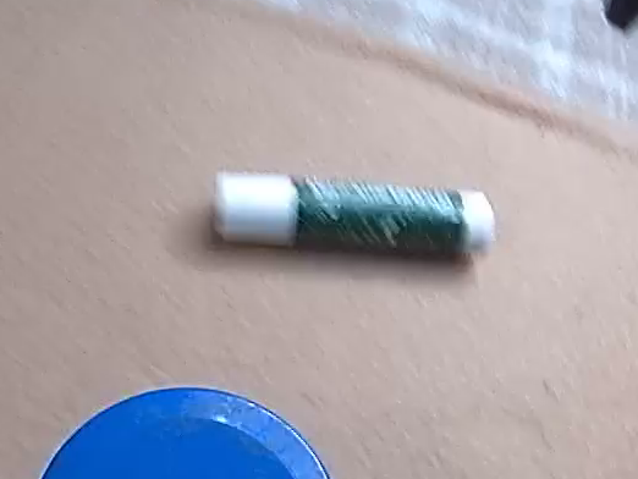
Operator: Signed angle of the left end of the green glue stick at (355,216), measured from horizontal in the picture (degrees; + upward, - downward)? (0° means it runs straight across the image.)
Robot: 4
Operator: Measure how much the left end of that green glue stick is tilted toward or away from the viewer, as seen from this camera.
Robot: toward by 9 degrees
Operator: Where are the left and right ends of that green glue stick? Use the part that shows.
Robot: (215,207) and (494,228)
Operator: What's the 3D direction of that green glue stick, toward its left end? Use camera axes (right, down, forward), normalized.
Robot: x=-0.99, y=-0.06, z=-0.11
